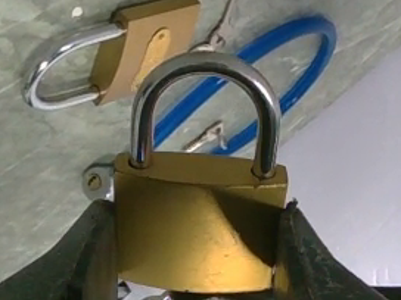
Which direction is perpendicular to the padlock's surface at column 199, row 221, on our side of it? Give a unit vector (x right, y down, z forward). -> [-0.02, 0.38, -0.93]
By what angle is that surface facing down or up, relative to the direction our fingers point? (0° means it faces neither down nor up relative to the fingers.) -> 29 degrees up
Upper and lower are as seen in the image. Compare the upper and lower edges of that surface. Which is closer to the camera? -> the upper edge
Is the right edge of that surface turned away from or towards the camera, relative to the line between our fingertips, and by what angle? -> 2 degrees away from the camera
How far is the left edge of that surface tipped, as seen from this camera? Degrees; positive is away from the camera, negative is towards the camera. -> 1
